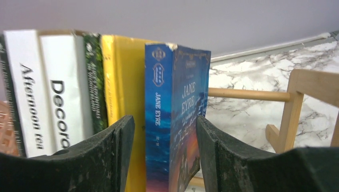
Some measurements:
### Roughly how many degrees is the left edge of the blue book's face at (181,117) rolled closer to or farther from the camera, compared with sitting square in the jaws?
Closer by 67°.

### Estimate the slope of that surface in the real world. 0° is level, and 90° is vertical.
85°.

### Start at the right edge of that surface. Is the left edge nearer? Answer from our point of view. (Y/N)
Y

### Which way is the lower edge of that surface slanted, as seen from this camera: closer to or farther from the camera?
Farther.

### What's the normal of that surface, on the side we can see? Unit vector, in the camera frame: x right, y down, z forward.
[0.92, 0.13, -0.38]

